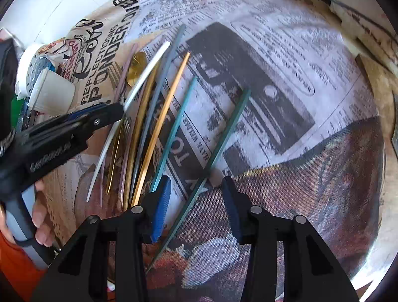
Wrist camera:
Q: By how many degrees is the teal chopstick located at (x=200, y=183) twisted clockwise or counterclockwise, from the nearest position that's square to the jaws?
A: CW by 28 deg.
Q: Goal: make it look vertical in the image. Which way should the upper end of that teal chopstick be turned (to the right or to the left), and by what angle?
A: Turn it left by 29 deg.
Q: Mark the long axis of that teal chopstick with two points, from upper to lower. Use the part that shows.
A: (x=248, y=88) and (x=146, y=272)
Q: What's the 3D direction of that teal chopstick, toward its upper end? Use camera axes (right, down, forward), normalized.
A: x=0.46, y=-0.89, z=-0.04
